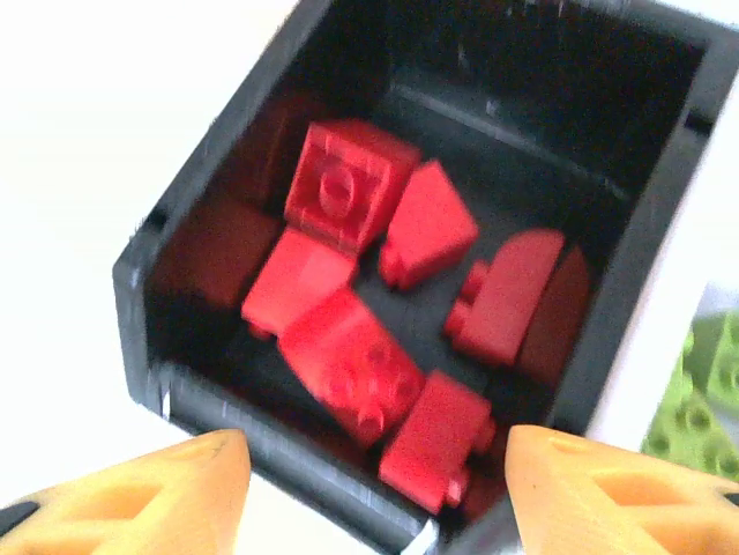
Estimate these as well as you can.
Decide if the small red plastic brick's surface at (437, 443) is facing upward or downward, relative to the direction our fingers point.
upward
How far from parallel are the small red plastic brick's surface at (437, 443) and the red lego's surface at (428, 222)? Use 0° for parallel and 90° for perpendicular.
11 degrees
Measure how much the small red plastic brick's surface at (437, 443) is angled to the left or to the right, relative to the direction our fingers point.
6 degrees to the left
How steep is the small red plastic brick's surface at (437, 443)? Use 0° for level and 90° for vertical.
6 degrees
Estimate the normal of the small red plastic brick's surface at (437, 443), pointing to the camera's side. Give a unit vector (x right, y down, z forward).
[-0.09, -0.34, -0.94]
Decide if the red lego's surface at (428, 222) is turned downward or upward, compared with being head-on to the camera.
upward
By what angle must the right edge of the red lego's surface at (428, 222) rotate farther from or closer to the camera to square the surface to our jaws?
0 degrees
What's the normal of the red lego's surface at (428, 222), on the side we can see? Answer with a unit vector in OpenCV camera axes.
[-0.01, -0.17, -0.99]
